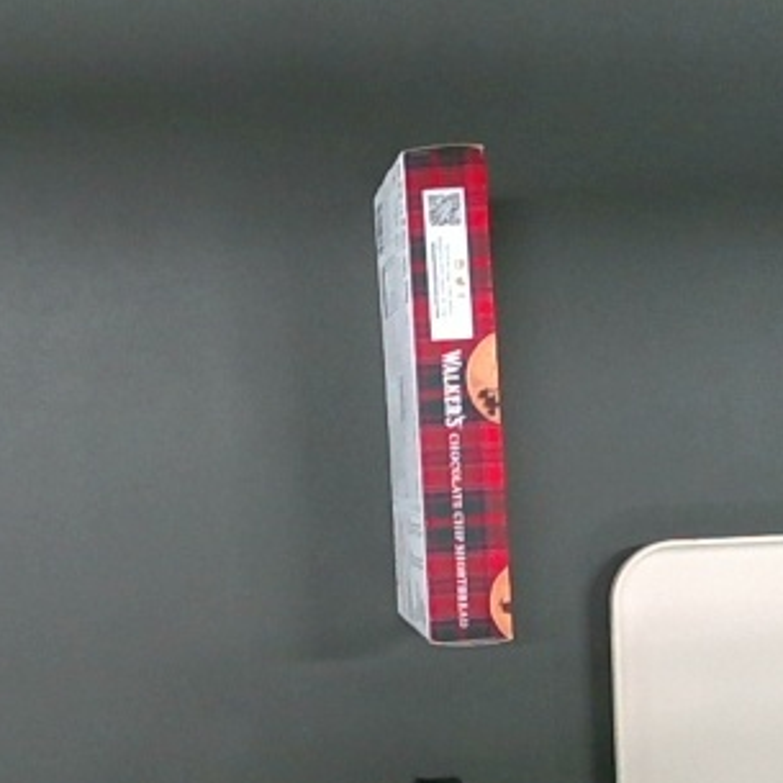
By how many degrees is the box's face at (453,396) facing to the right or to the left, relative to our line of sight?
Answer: 13 degrees right
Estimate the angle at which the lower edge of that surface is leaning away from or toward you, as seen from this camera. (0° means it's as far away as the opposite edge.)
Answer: 4 degrees toward
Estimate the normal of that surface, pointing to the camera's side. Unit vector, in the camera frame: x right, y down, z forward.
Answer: x=0.17, y=-0.07, z=-0.98
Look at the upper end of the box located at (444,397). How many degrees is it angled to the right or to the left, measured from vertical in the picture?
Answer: 1 degree left
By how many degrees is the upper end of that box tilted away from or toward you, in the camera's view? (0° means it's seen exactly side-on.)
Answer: 2 degrees away
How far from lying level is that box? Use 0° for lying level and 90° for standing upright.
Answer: 1 degree
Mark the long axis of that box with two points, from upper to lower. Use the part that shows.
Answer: (438,146) and (449,643)
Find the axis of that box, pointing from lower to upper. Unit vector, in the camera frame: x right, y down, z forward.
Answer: x=-0.03, y=-1.00, z=0.04
